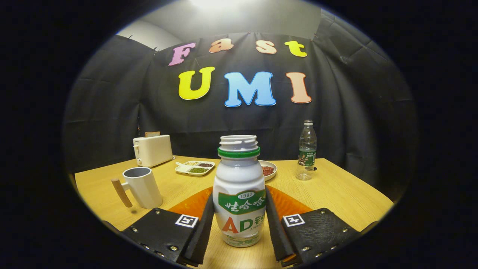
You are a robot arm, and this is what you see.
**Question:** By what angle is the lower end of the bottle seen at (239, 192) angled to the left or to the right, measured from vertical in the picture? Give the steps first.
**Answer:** Ends: lower (243, 247); upper (236, 135)
Result: right by 3 degrees

